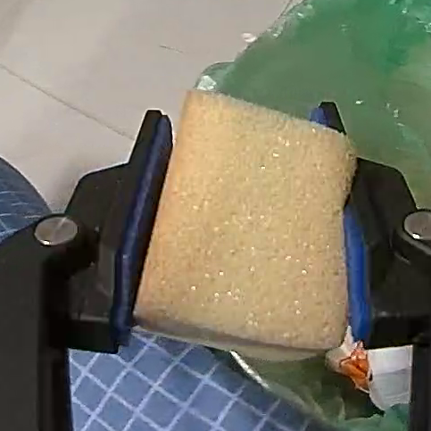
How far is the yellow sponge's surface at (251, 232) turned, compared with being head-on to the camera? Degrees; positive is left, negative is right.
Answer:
-11
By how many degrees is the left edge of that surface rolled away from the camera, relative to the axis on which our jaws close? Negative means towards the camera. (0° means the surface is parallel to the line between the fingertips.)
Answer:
-9
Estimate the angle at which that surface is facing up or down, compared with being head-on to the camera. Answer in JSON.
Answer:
{"direction": "up", "degrees": 14}
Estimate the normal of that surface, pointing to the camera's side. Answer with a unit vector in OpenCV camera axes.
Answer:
(0.13, -0.27, -0.95)
